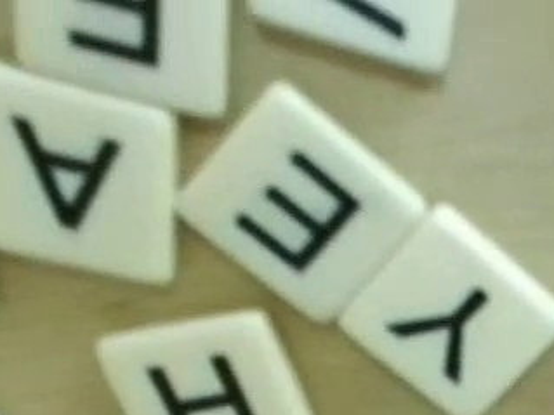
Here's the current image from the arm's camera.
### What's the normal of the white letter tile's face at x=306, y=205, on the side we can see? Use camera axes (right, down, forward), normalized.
x=-0.24, y=0.25, z=-0.94

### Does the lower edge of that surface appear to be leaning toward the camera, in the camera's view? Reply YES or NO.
NO

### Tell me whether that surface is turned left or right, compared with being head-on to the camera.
Left

